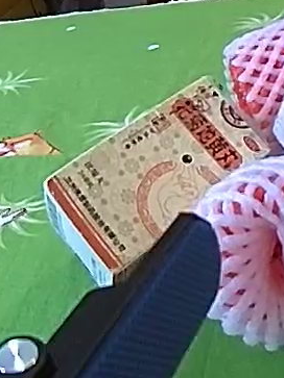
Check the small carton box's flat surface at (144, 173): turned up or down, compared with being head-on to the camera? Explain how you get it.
Normal (right, down, forward): x=0.05, y=-0.42, z=-0.90
Result: Up.
